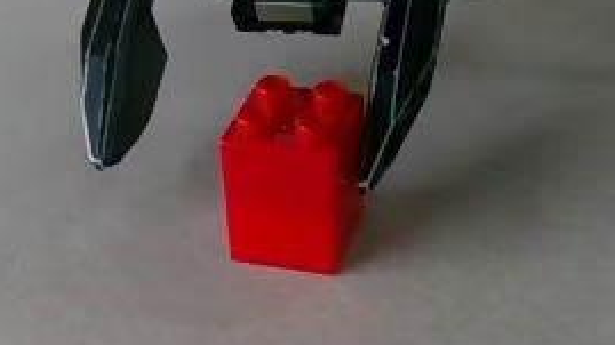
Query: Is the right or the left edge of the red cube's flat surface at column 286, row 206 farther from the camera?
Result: the left edge
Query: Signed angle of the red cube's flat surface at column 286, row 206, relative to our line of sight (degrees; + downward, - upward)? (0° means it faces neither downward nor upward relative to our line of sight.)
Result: 37
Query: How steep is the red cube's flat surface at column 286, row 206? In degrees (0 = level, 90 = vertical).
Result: 87°
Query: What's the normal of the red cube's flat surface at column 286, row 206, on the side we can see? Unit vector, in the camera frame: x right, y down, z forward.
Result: (-0.23, 0.56, -0.79)
